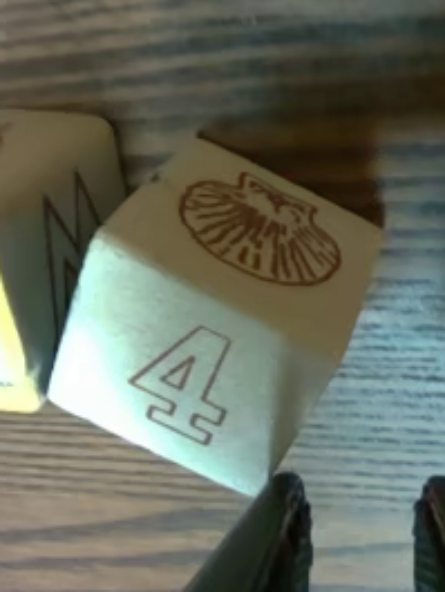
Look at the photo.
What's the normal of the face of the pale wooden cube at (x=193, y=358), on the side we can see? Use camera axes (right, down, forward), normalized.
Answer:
x=-0.30, y=0.45, z=-0.84
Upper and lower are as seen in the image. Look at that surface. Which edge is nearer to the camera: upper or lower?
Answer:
Upper
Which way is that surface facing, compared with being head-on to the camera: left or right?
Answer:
Left
